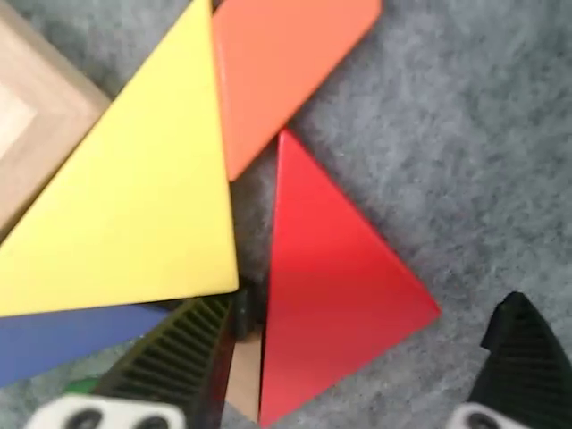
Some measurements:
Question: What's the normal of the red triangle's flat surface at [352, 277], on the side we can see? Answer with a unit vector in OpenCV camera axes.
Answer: x=0.05, y=0.43, z=-0.90

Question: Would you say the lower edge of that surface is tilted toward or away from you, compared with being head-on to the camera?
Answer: Away

